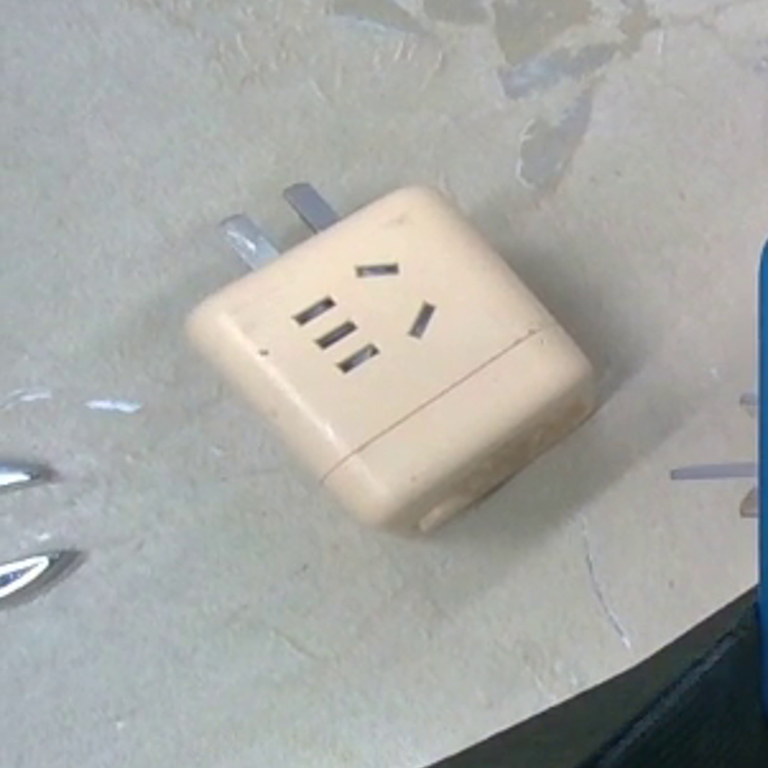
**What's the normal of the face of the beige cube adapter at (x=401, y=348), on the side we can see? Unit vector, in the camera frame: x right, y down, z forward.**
[-0.16, -0.19, -0.97]

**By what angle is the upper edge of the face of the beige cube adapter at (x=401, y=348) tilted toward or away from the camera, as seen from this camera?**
13 degrees away

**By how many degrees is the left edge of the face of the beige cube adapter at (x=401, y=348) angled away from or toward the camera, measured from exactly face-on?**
8 degrees away

